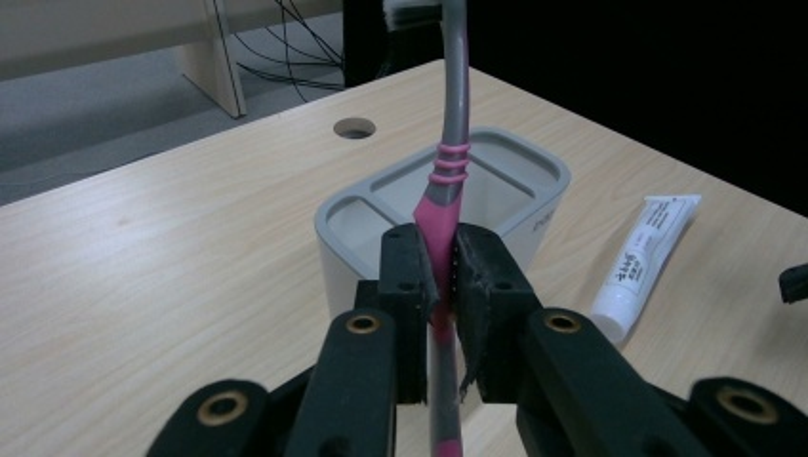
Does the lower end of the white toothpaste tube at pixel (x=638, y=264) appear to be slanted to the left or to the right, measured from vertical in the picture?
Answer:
Left
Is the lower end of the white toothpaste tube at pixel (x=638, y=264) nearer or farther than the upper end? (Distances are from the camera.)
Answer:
Nearer
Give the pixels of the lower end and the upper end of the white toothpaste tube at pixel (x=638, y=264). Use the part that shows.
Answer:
(x=602, y=336) and (x=677, y=188)
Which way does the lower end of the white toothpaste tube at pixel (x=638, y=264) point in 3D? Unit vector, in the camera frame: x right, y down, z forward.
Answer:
(-0.63, 0.50, -0.60)
